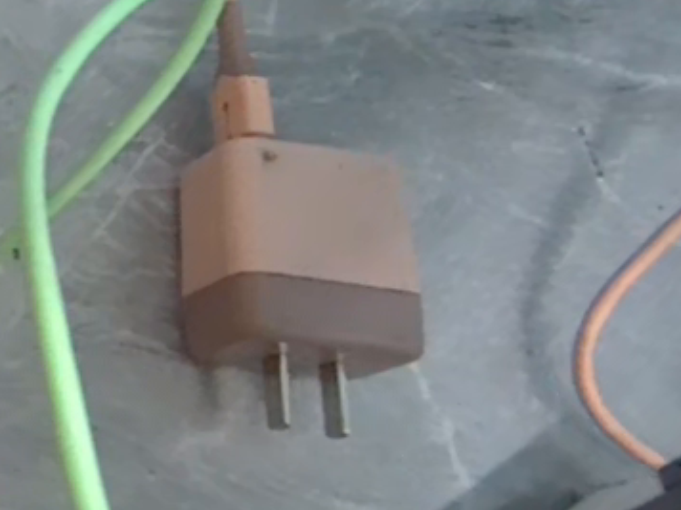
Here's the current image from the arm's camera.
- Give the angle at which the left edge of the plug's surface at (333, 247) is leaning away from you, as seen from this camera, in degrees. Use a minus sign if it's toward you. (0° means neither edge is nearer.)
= -36
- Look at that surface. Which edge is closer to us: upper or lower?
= the lower edge
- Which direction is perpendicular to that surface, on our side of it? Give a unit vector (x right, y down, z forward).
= [0.56, -0.30, -0.77]
